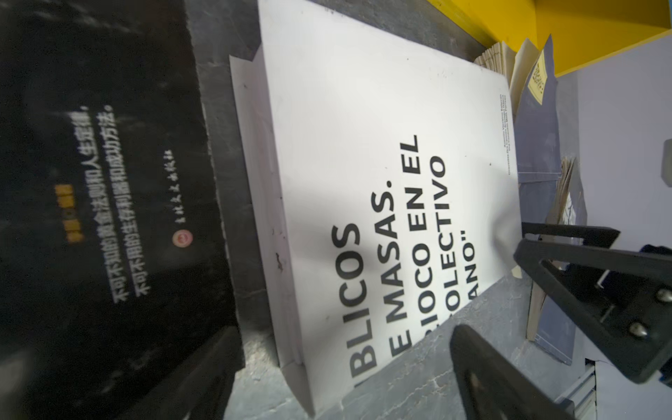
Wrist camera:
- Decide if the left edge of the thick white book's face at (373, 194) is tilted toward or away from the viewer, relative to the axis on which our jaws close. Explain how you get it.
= Normal (right, down, forward): x=0.54, y=0.00, z=-0.84
Line between the fingertips: x=1.00, y=0.00, z=0.00
Result: Toward the viewer
